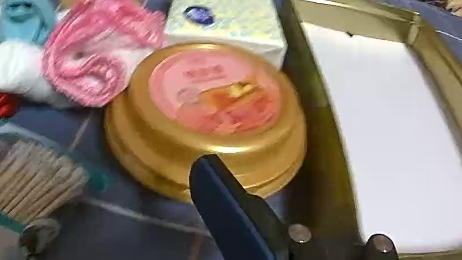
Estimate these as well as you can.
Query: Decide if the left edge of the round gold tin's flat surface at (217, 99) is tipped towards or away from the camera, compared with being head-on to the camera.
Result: towards the camera
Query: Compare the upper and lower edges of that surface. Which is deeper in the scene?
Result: the upper edge
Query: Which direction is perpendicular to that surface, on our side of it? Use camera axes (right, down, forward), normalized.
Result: x=0.21, y=-0.71, z=-0.68
